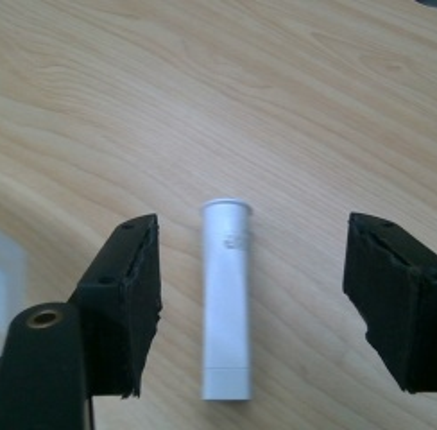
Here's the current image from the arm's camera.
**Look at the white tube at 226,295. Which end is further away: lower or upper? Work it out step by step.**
Ends: upper 227,199; lower 225,400
Axis, lower to upper (right, down, forward): x=0.02, y=-0.91, z=0.41
Result: Upper.

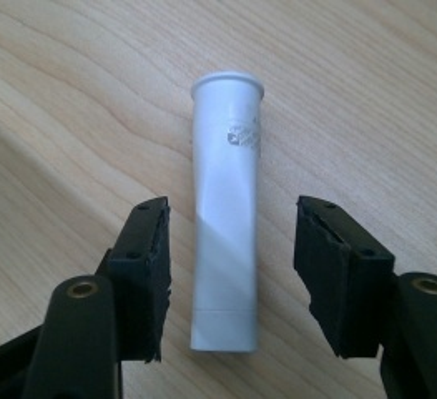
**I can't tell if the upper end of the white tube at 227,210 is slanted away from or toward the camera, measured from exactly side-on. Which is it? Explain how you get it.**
Ends: upper 227,72; lower 226,351
Axis, lower to upper (right, down, forward): x=0.01, y=-0.98, z=0.18
Result: Away.

